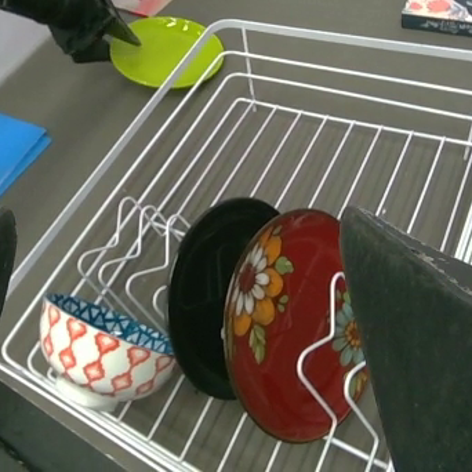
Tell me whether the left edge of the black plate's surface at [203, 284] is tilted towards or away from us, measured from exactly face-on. Towards.
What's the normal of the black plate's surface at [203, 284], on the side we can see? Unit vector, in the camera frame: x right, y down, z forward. x=0.59, y=-0.05, z=-0.81
